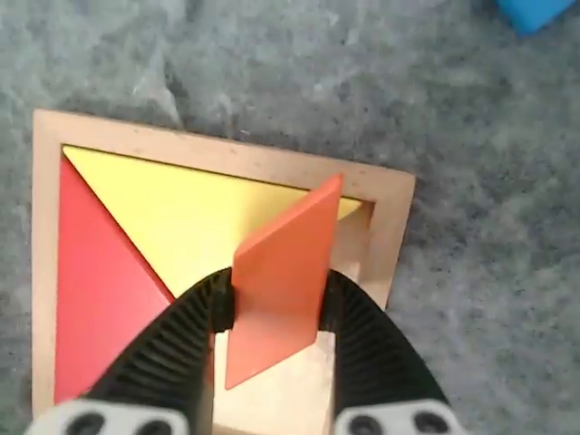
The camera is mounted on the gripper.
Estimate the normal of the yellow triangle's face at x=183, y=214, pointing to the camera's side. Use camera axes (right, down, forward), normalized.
(-0.16, 0.26, -0.95)
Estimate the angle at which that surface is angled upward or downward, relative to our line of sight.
downward by 16 degrees
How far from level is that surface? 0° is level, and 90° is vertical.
1 degree
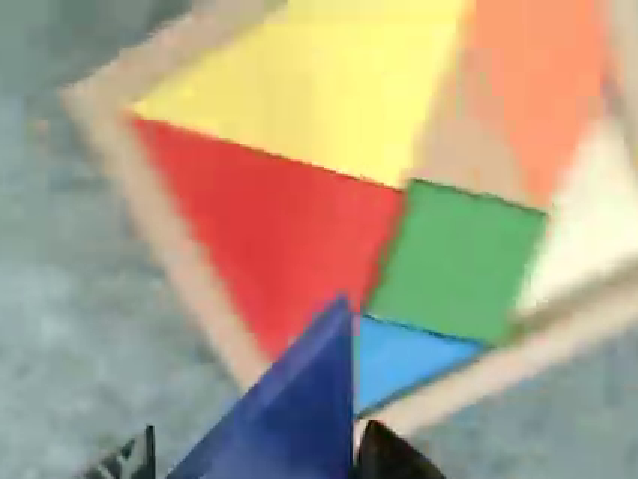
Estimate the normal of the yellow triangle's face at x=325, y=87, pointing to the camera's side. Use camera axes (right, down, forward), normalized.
(0.07, 0.17, -0.98)
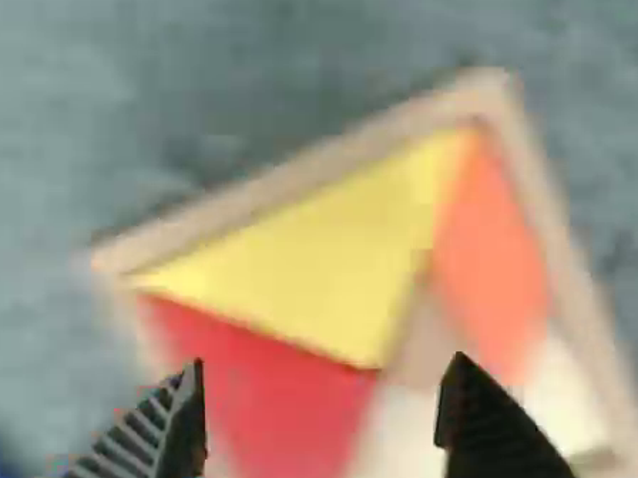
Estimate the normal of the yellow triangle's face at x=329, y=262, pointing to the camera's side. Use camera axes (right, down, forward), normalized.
(0.02, 0.11, -0.99)
